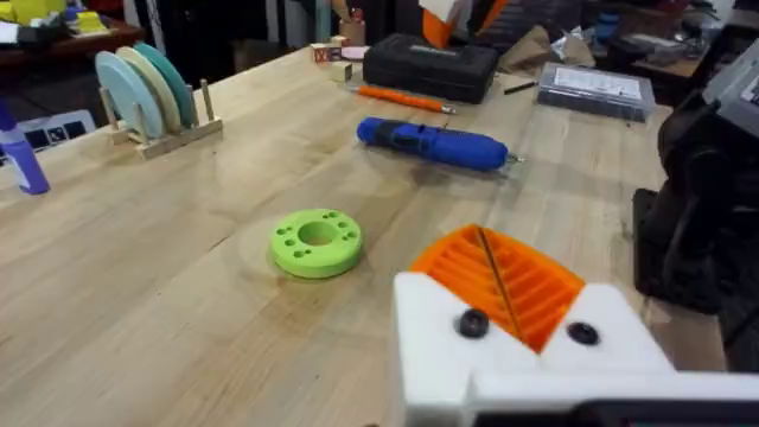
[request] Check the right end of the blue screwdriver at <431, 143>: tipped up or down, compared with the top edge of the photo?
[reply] Down
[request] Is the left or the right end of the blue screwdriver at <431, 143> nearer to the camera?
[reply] The right end
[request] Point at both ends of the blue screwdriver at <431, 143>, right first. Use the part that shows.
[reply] <507, 160> and <357, 126>
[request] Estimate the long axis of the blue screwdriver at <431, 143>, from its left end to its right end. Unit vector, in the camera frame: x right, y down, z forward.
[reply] [0.91, 0.27, -0.30]
